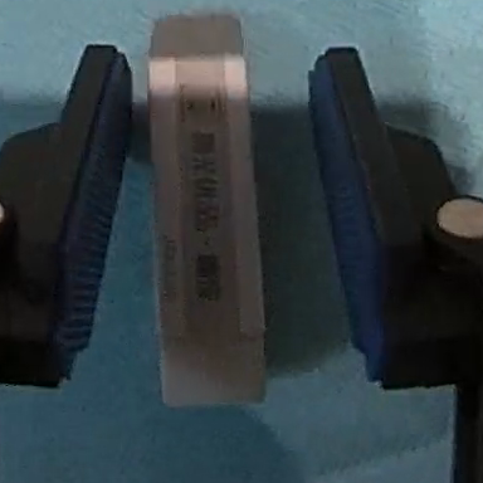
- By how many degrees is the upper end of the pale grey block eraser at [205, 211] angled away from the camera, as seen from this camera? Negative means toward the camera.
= 5
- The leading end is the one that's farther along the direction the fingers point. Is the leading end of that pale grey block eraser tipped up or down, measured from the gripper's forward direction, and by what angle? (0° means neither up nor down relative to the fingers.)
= 45° up
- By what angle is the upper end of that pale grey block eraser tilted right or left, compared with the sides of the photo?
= 3° left
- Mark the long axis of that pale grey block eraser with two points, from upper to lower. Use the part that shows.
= [195, 13] and [217, 407]
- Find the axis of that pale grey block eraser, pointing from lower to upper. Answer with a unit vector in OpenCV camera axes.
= (-0.06, -1.00, 0.04)
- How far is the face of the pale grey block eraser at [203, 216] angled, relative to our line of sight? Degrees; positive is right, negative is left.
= 1
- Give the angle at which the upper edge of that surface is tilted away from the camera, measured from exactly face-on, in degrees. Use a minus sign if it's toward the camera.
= 4
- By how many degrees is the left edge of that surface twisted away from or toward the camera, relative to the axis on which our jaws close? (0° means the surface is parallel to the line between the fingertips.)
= 2° toward
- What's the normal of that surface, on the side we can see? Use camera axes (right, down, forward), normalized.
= (0.06, -0.04, -1.00)
